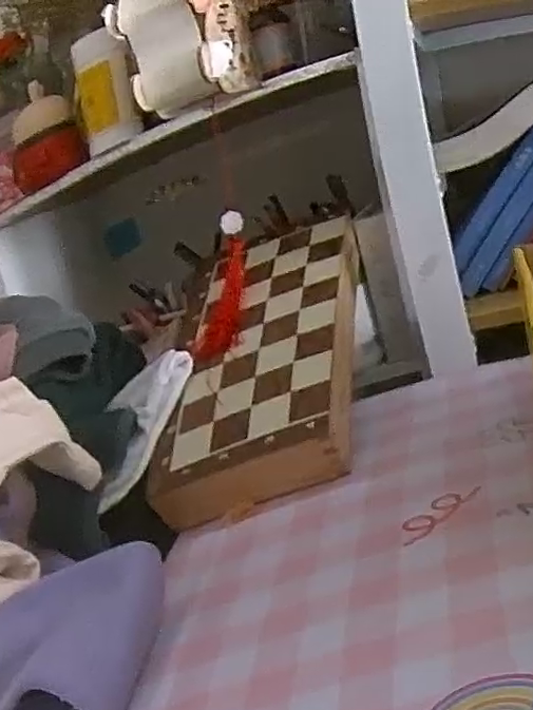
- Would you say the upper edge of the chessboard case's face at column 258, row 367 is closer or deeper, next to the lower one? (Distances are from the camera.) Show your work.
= Normal (right, down, forward): x=-0.41, y=-0.70, z=-0.58
Result: deeper
